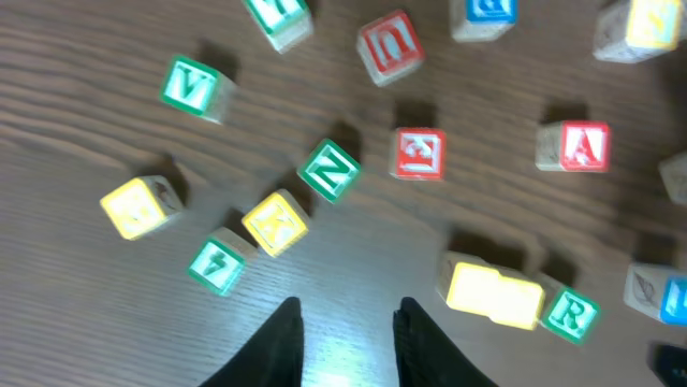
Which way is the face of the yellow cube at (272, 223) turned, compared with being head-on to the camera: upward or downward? Downward
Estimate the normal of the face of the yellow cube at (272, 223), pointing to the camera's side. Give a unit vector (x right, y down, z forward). x=0.02, y=0.11, z=-0.99
